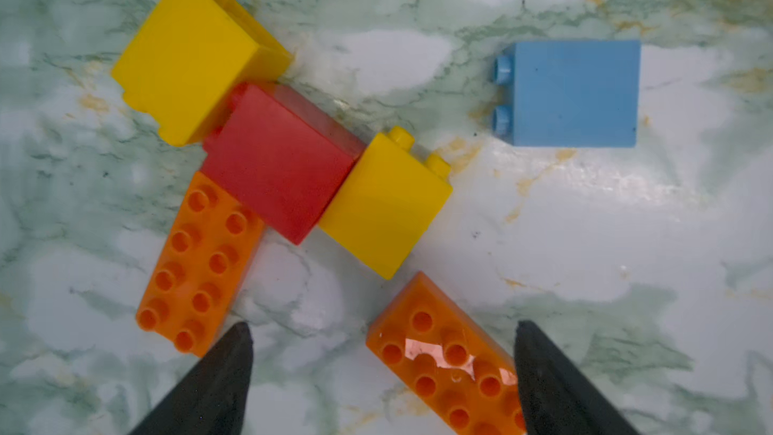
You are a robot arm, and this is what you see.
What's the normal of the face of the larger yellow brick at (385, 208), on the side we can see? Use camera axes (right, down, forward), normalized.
[-0.05, 0.32, -0.95]
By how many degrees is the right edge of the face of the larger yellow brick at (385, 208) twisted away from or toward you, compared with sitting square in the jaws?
4° toward
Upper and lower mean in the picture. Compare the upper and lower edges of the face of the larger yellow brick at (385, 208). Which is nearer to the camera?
Upper
